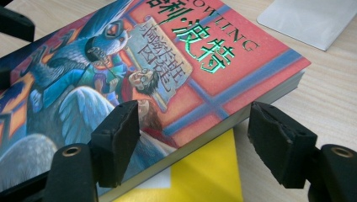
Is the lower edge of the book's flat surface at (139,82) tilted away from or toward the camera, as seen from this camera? toward
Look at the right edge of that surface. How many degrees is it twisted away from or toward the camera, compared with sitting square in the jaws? toward by 9°
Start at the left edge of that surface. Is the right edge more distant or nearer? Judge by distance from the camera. nearer
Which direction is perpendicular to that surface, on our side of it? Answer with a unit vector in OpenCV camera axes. (-0.15, -0.46, -0.87)
